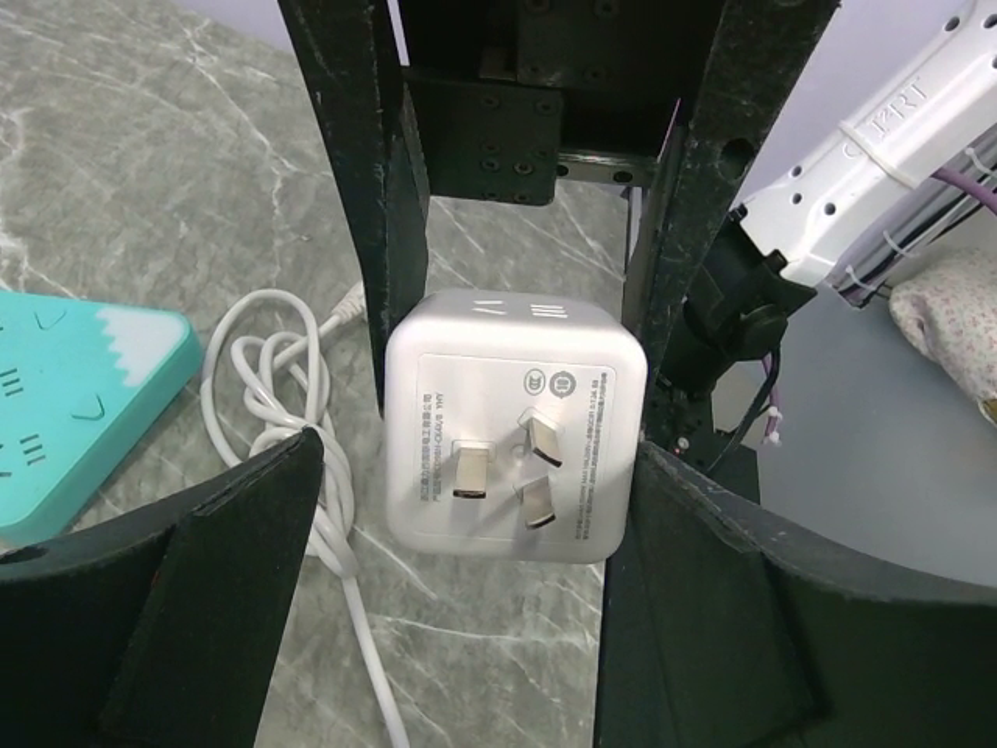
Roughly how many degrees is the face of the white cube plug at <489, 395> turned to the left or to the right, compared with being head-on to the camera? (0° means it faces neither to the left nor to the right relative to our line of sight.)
Left by 3 deg.
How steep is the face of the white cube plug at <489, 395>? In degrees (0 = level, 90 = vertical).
56 deg.
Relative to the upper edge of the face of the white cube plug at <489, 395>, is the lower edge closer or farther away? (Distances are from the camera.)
Farther away.
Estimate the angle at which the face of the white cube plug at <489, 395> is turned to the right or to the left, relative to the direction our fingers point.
Left by 2 deg.
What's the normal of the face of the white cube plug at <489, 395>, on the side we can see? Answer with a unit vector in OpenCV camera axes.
x=-0.03, y=0.24, z=-0.97
